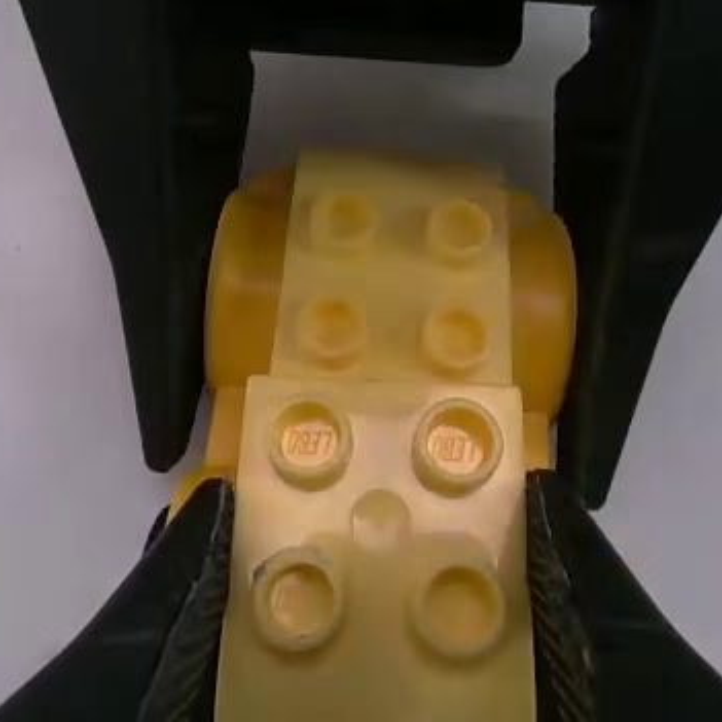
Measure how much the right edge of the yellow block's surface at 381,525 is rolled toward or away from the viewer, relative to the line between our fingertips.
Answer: 0 deg
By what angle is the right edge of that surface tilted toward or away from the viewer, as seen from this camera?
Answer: away by 1 deg
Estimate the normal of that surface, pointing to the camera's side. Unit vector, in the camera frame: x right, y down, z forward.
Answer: [0.00, -0.31, -0.95]
